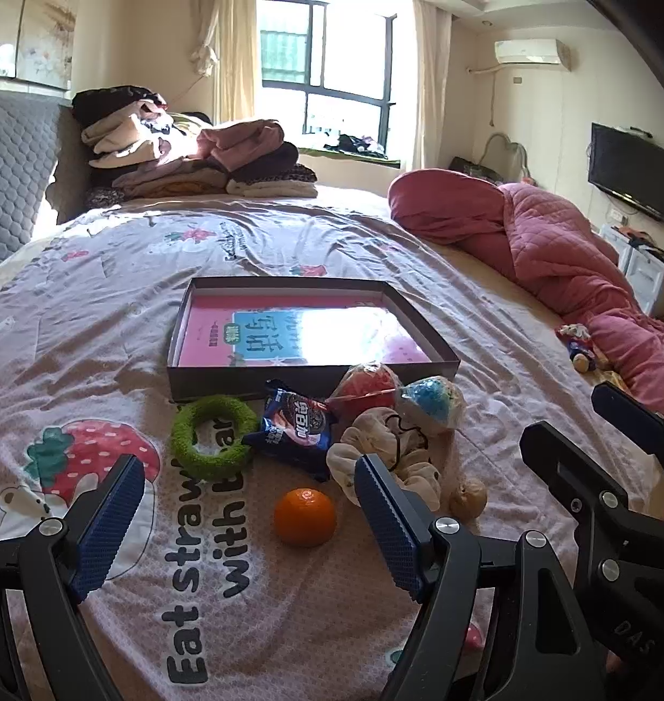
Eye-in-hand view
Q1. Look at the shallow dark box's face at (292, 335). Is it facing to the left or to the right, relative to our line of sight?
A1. To the right.

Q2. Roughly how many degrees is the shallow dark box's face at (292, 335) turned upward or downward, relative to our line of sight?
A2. 60° upward.

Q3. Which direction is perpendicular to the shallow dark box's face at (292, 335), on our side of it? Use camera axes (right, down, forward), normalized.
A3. x=0.15, y=-0.83, z=-0.53

